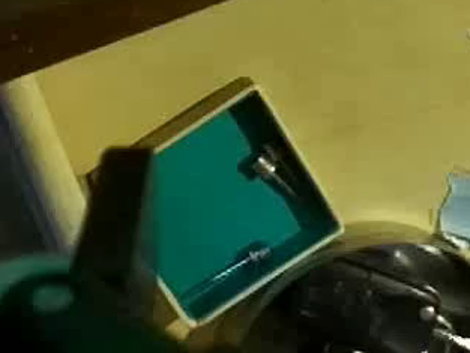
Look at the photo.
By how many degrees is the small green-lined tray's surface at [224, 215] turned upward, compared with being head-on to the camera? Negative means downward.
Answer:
-18
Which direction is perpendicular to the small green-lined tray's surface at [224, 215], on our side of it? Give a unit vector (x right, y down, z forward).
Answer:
x=0.24, y=0.27, z=-0.93
